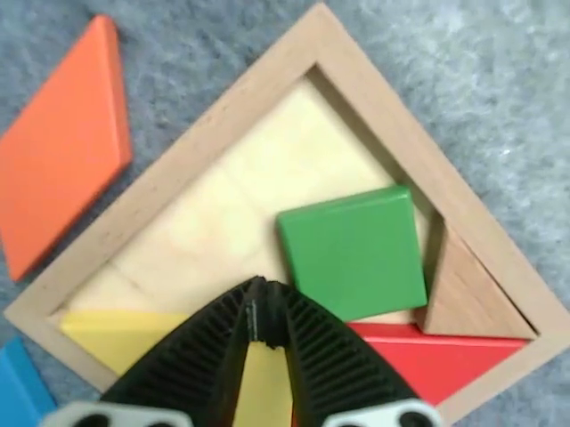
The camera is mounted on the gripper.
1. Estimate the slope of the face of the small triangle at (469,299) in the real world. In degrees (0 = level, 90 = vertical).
0°
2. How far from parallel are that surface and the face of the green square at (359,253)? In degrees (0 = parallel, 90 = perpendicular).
1°
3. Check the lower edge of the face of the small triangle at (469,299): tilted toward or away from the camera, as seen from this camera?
Away
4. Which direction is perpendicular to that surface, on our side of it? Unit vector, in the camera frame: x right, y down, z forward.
(-0.01, 0.30, -0.95)
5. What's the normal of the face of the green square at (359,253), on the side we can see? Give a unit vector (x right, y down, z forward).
(-0.02, 0.32, -0.95)
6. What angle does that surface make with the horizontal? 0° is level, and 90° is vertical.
1°
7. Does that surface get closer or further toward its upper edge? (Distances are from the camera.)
Closer
